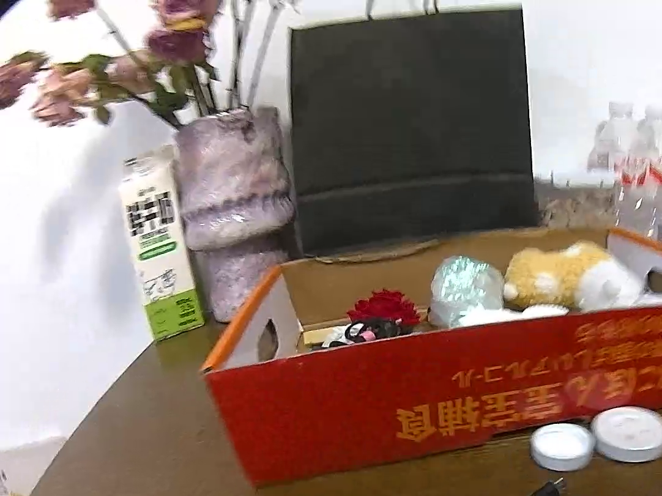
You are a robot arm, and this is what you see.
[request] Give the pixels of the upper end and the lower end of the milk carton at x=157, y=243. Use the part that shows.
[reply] x=144, y=152 and x=178, y=334
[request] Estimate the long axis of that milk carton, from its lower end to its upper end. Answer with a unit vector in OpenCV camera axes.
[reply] [-0.16, -0.98, -0.13]
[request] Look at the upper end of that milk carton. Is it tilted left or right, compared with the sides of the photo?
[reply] Left
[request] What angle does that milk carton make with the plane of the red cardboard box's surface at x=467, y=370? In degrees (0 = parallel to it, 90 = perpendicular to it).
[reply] 5 deg
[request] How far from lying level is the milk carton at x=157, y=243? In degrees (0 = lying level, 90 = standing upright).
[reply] 88 deg
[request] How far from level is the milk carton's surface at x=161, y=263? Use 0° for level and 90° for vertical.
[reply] 88 deg
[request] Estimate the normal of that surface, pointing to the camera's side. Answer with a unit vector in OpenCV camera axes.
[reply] [0.13, 0.12, -0.98]
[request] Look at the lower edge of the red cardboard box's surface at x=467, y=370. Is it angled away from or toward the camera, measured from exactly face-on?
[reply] Away from the camera
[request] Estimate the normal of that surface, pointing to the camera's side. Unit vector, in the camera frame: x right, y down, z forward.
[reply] [-0.04, 0.23, -0.97]
